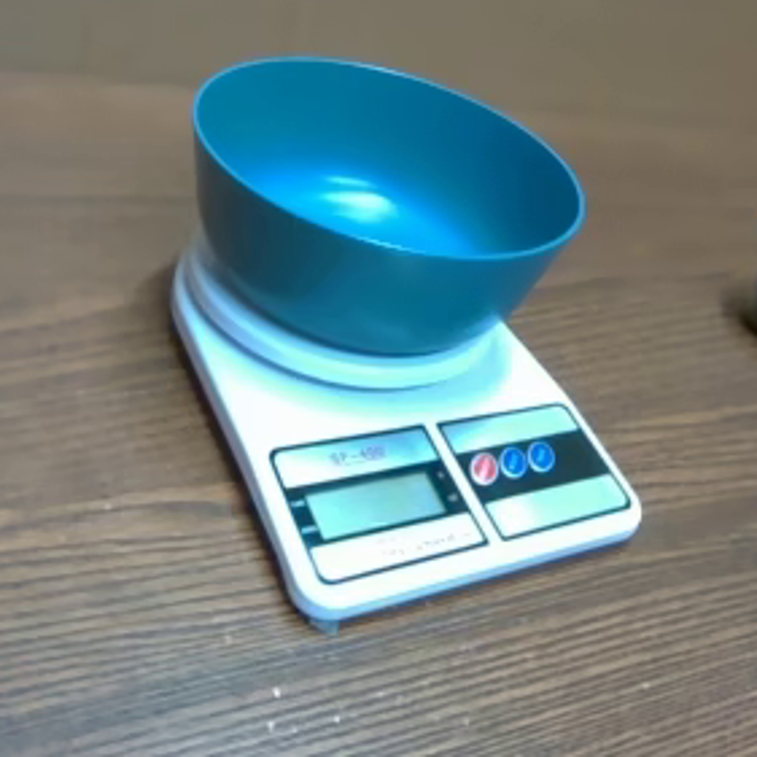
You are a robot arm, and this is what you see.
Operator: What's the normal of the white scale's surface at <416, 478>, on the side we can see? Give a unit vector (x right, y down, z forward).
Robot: (0.30, -0.67, -0.68)
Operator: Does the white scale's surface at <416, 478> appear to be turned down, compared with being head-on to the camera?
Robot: no
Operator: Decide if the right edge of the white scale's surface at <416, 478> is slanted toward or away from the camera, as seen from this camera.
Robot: away
